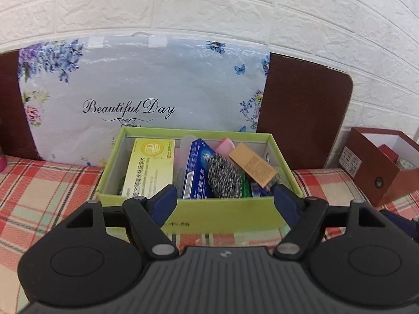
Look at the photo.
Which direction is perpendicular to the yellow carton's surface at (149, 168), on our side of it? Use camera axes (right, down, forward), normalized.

x=0.10, y=-0.71, z=-0.69

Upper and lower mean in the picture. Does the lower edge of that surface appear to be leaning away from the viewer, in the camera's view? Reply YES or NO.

NO

